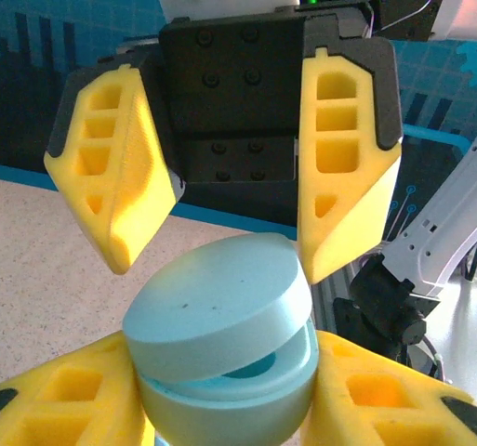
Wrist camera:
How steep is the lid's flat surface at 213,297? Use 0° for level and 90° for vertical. 32 deg
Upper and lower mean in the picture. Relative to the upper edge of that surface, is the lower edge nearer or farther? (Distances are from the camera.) Nearer
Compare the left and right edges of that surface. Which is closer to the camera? The right edge
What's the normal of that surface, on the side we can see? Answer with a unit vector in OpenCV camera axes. (-0.29, -0.91, -0.30)
